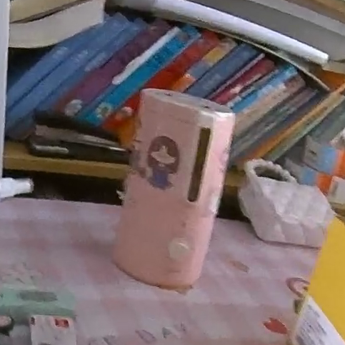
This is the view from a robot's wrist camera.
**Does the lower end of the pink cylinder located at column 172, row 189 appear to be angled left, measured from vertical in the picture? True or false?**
True

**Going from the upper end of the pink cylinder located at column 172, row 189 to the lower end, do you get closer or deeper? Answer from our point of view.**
Deeper

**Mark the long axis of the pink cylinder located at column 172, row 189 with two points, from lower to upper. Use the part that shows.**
column 152, row 284 and column 188, row 95

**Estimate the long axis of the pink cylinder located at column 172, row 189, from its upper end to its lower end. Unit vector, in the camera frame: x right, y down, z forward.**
x=-0.20, y=0.95, z=0.25

